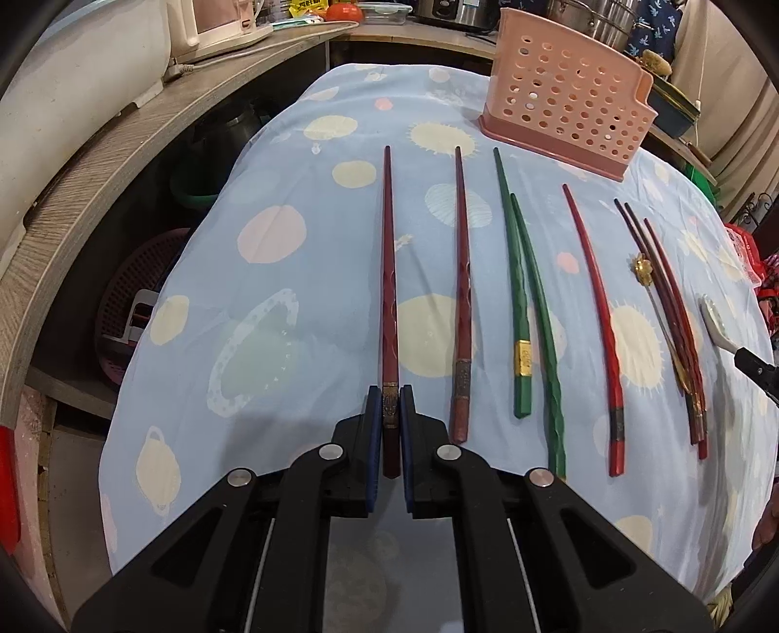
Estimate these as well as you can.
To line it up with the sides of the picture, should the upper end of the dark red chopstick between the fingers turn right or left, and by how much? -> Turn it right by 1 degree.
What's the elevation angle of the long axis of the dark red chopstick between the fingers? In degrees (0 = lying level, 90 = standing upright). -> 3 degrees.
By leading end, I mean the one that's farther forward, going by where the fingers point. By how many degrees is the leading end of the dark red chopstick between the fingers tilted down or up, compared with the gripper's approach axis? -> Up by 44 degrees.
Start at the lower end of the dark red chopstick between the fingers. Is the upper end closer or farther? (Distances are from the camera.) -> Farther.
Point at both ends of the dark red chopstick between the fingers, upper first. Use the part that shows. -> (387, 145) and (391, 478)
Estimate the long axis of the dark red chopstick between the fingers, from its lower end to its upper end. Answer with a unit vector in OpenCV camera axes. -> [-0.01, -0.86, 0.51]
